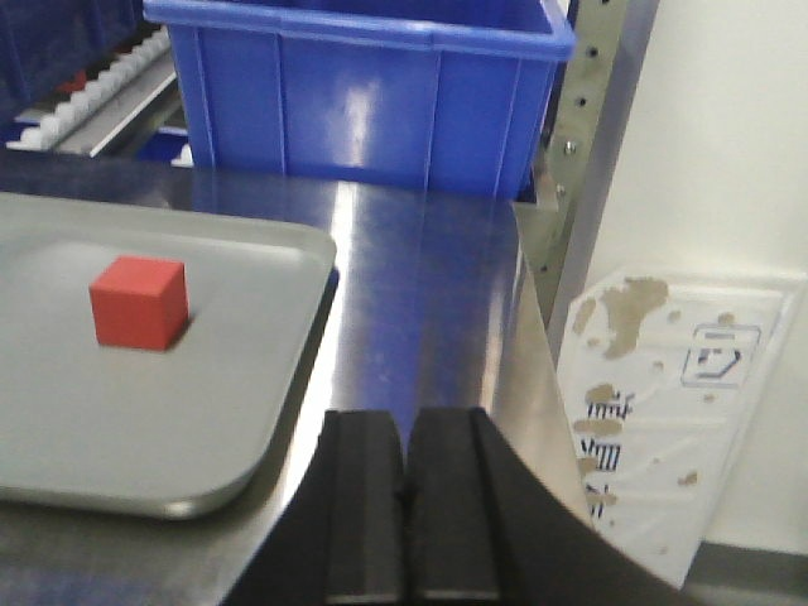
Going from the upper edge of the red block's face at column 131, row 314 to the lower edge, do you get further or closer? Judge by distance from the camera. further
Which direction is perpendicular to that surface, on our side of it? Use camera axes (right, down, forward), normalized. x=-0.05, y=0.54, z=-0.84
